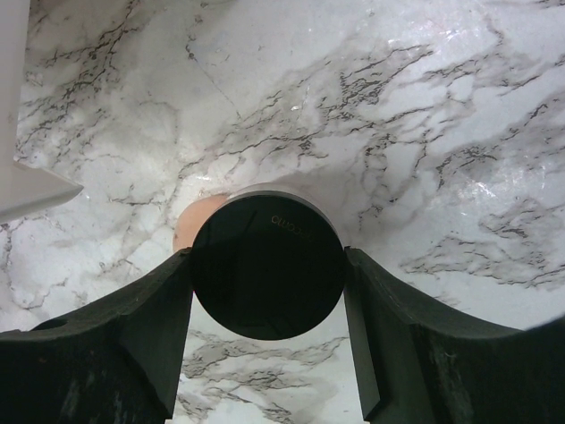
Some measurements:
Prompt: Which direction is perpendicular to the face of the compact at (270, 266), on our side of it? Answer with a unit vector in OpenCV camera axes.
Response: (-0.07, 0.20, -0.98)

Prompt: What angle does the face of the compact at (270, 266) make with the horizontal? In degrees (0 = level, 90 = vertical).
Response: 12°

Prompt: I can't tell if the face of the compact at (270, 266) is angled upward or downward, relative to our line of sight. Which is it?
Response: Down

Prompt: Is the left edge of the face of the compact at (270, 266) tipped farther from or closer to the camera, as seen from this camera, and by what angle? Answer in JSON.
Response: {"direction": "farther", "degrees": 6}

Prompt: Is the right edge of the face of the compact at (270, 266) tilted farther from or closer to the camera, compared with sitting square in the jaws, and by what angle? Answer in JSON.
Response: {"direction": "closer", "degrees": 3}

